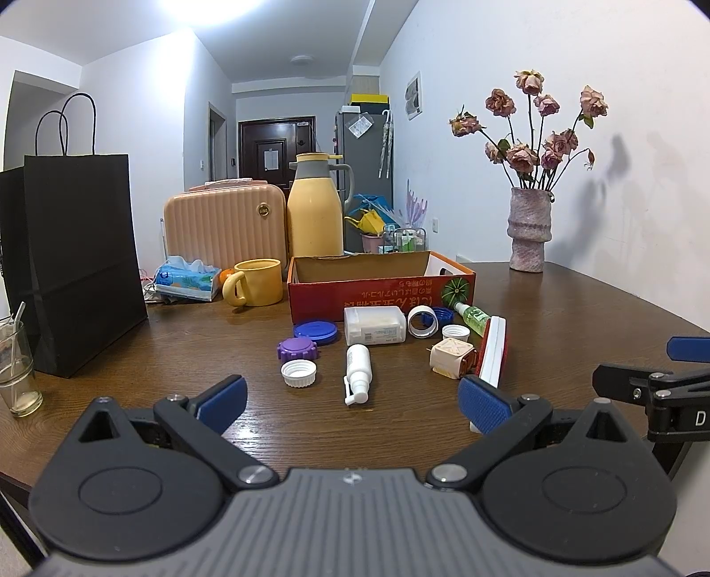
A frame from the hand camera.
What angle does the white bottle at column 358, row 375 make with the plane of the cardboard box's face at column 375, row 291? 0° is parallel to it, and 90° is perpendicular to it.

78°

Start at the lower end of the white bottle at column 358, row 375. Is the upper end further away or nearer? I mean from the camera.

further away

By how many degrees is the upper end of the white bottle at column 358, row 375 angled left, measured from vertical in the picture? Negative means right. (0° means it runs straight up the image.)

-2

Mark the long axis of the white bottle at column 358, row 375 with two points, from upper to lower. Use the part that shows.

column 359, row 344 and column 357, row 406

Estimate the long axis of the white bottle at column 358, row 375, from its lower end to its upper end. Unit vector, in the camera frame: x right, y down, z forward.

(0.03, -0.45, 0.89)

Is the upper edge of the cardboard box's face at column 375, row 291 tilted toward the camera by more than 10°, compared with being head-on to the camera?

yes

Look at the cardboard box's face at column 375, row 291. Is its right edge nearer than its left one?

no

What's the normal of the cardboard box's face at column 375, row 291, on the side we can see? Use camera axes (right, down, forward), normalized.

(0.15, 0.33, -0.93)

